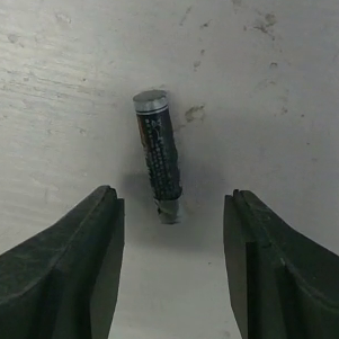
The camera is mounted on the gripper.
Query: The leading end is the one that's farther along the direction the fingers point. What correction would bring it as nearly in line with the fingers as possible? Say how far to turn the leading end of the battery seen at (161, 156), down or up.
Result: turn it down by 63 degrees
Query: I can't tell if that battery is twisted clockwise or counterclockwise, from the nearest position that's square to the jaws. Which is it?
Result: counterclockwise
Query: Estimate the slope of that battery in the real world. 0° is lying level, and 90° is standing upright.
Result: 2 degrees
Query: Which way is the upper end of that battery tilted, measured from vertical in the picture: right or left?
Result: left
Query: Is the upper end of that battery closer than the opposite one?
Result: yes
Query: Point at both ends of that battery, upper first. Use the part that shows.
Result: (148, 90) and (173, 223)
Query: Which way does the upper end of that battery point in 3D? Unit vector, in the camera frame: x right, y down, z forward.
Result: x=-0.16, y=-0.88, z=-0.45
